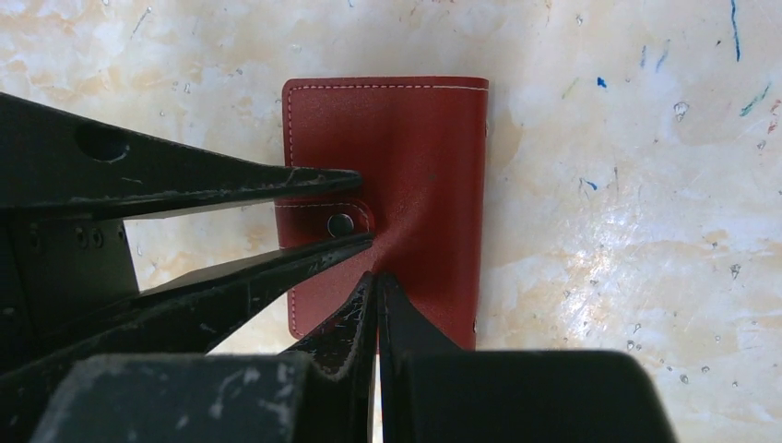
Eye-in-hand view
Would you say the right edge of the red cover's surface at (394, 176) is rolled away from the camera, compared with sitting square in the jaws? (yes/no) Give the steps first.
Normal (right, down, forward): [-0.26, 0.18, -0.95]
Line between the fingertips: [1.00, 0.01, 0.01]
Result: No
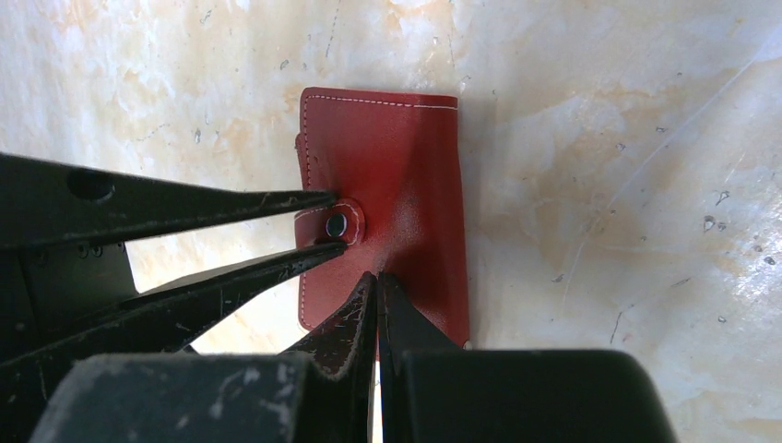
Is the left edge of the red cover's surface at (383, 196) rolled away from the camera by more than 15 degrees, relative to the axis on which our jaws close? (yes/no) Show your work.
Normal (right, down, forward): [-0.56, 0.21, -0.80]
Line between the fingertips: [1.00, 0.01, 0.01]
Result: Yes
